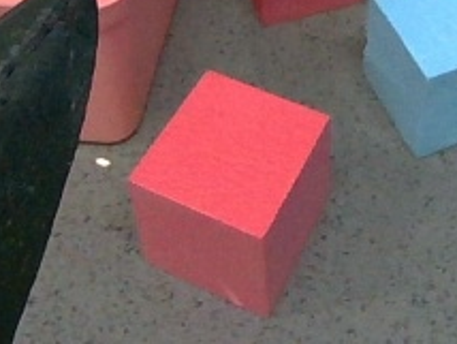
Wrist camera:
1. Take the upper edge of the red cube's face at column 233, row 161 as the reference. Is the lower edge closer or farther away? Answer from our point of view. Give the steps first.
Normal (right, down, forward): [-0.06, -0.55, -0.83]
Result: Closer.
